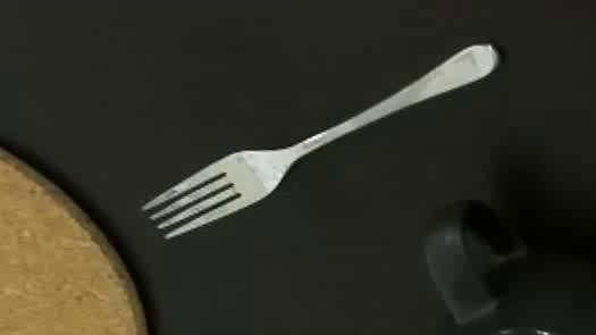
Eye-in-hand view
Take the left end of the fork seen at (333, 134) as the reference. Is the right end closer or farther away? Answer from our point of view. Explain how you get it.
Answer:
Ends: right (497, 51); left (153, 224)
Axis, left to right (right, down, forward): [0.76, -0.45, -0.46]
Result: closer
